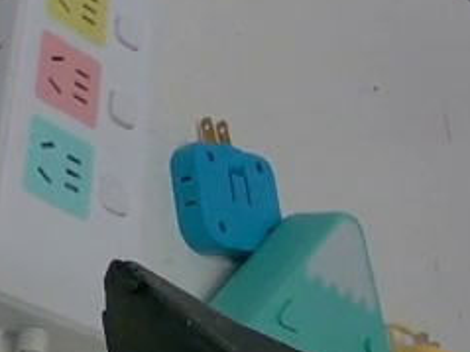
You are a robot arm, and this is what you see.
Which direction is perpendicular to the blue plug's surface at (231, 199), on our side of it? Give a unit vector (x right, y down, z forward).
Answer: (0.78, -0.30, -0.55)
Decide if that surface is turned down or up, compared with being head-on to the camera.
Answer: Up.
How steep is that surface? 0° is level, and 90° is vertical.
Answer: 2°.
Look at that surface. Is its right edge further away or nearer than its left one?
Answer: Further away.
